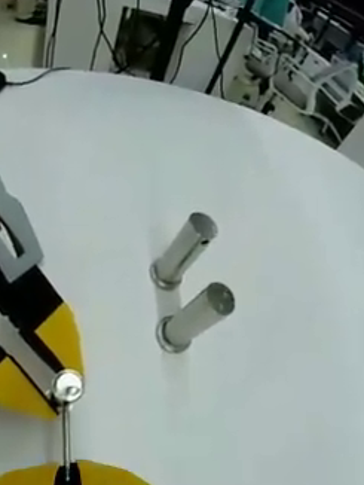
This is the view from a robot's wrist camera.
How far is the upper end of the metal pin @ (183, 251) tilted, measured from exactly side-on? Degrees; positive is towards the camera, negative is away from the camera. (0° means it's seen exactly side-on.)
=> 46
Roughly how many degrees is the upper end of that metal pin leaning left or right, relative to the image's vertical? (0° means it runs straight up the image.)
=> Right by 37 degrees.
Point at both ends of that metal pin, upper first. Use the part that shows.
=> (208, 216) and (157, 285)
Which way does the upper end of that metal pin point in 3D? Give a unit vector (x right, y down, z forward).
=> x=0.43, y=-0.58, z=-0.70
